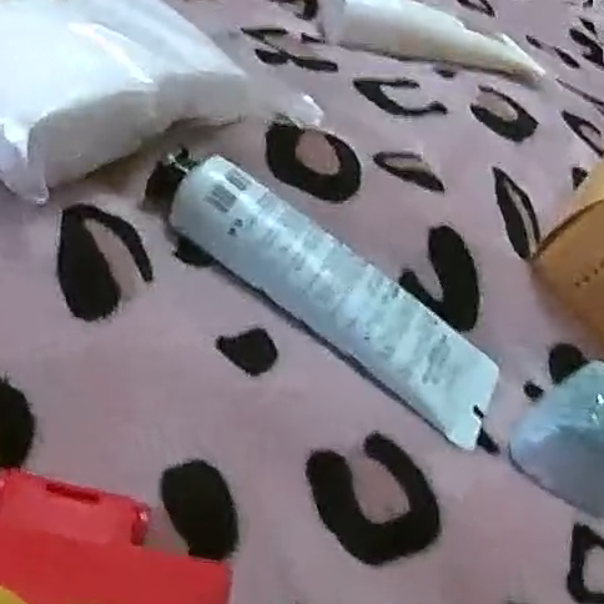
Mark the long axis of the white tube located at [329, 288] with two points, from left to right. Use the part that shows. [159, 163] and [491, 423]
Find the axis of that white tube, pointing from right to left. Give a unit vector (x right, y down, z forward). x=-0.80, y=-0.60, z=-0.04
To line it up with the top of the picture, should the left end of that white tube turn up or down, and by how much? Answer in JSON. {"turn": "down", "degrees": 38}
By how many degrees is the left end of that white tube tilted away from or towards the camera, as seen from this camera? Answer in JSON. {"direction": "towards", "degrees": 3}
